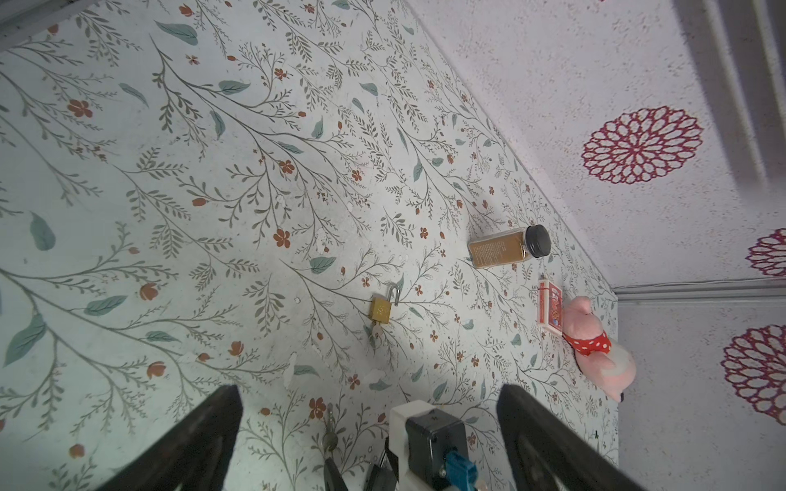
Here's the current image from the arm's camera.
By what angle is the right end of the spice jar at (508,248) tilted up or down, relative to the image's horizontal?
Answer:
13° up
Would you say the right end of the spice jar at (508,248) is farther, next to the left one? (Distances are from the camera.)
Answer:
no
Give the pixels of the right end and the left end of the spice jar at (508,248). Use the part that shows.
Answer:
(550,239) and (470,256)
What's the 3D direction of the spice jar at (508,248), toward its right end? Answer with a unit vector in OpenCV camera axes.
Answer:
(0.68, -0.22, -0.70)
